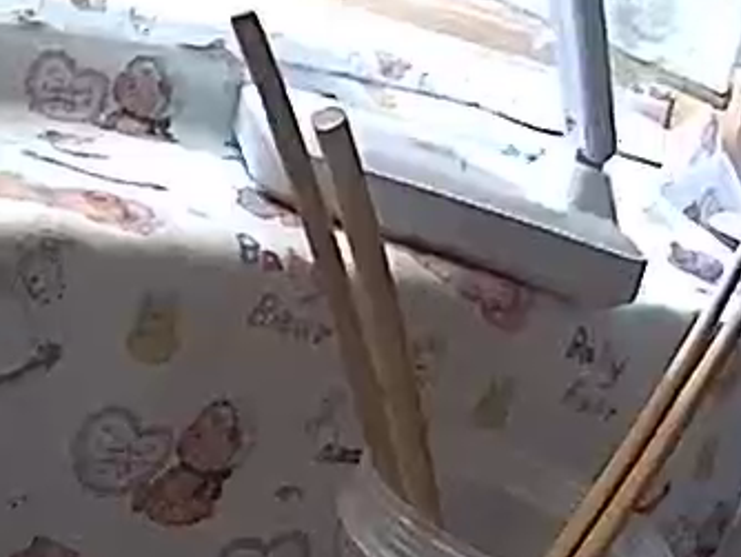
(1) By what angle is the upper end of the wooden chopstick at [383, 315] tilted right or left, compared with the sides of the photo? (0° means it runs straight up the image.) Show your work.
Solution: Ends: upper [327, 104]; lower [426, 529]
Result: Left by 13°
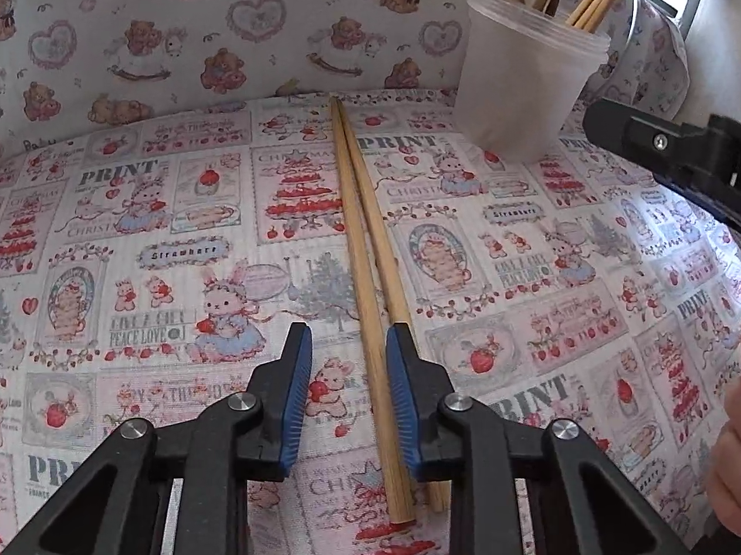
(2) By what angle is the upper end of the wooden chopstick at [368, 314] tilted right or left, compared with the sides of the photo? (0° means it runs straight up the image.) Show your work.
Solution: Ends: upper [333, 102]; lower [398, 523]
Result: Left by 9°
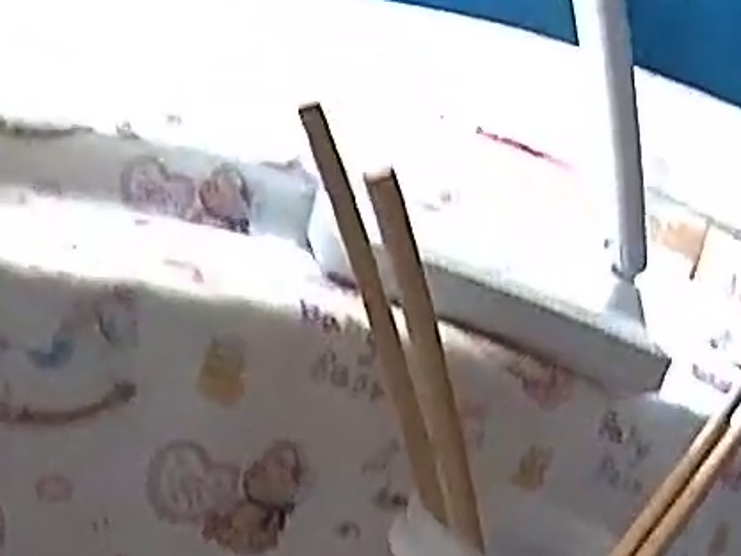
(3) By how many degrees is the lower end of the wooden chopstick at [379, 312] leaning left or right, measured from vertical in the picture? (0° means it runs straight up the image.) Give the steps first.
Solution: Ends: lower [438, 526]; upper [307, 103]
Result: Right by 17°
